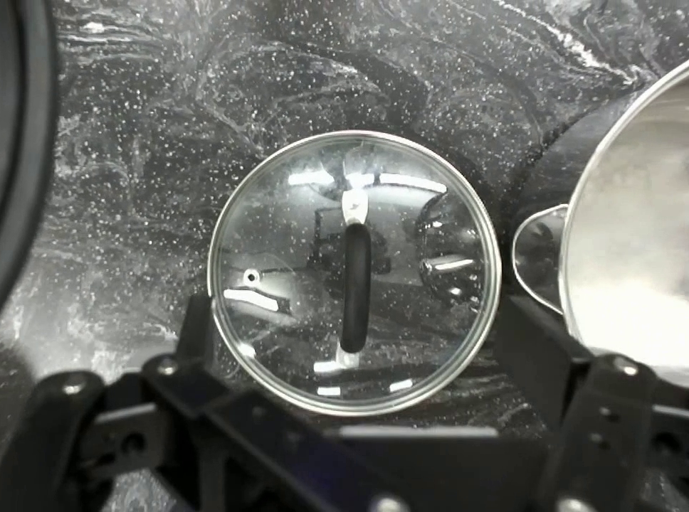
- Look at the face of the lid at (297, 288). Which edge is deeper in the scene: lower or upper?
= the lower edge
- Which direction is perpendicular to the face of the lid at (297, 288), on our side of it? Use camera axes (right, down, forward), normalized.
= [0.05, 0.12, -0.99]
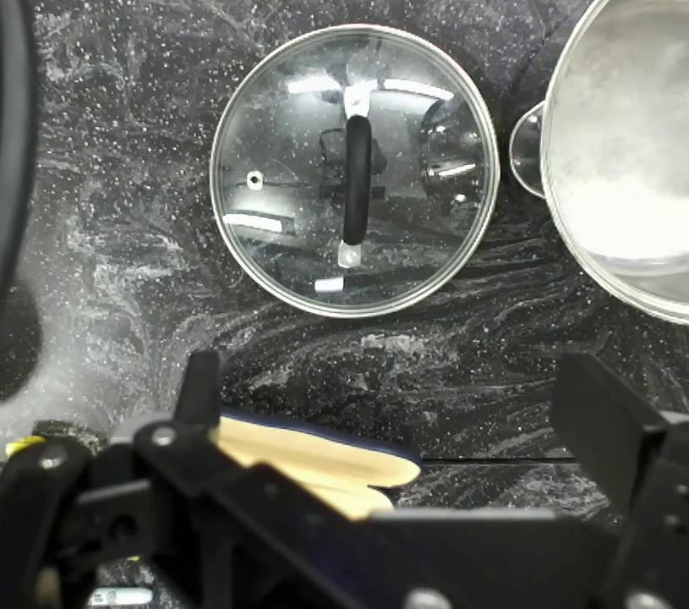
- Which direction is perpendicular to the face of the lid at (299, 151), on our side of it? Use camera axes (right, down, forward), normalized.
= [0.03, 0.24, -0.97]
